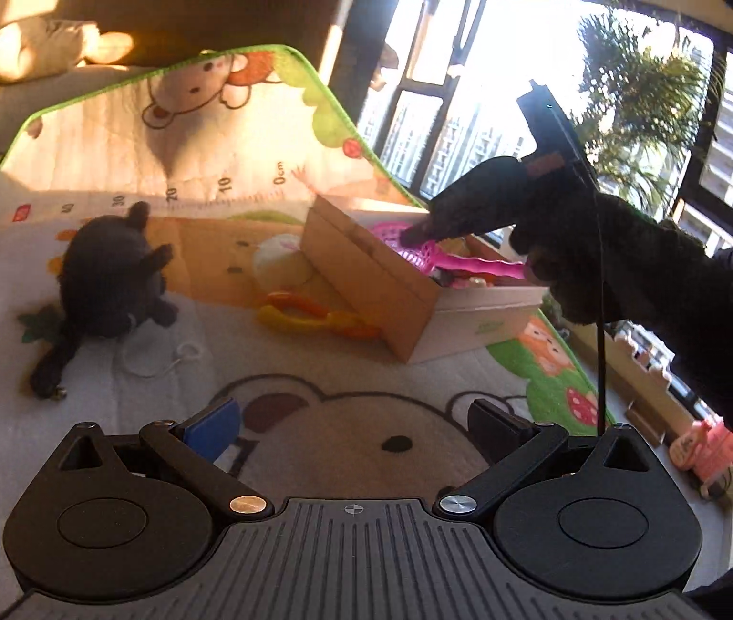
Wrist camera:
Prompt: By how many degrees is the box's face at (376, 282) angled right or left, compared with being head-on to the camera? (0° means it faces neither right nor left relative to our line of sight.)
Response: left by 49°

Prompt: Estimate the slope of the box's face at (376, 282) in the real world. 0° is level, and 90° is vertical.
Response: 89°

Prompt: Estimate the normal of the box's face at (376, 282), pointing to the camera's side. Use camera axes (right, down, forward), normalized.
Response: x=-0.77, y=0.04, z=-0.64

